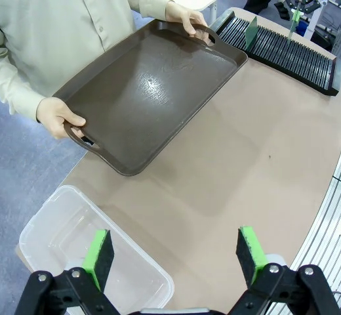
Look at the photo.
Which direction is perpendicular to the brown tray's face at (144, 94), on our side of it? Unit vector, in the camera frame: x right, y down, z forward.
x=-0.09, y=-0.41, z=-0.91
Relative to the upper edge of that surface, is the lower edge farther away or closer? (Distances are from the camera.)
closer
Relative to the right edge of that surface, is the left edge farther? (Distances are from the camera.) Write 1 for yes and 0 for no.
1
